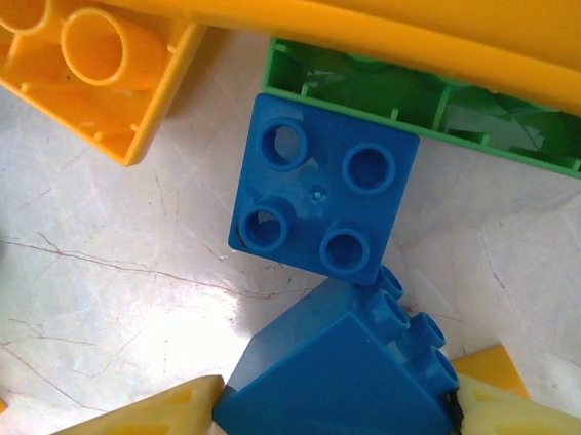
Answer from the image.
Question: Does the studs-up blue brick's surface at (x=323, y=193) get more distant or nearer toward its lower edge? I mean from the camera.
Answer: More distant

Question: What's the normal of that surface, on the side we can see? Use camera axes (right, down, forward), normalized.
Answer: (-0.19, 0.24, -0.95)

